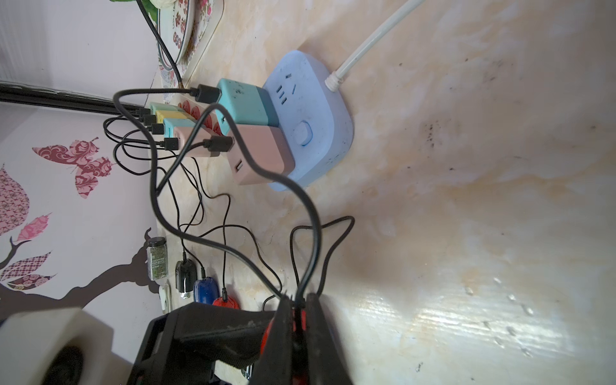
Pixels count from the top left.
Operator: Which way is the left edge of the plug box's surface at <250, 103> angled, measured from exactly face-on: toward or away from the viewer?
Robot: Toward the viewer.
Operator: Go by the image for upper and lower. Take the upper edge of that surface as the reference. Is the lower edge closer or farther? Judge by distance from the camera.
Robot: Closer.
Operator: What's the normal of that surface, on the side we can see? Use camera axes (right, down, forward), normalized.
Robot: [0.63, -0.43, -0.65]
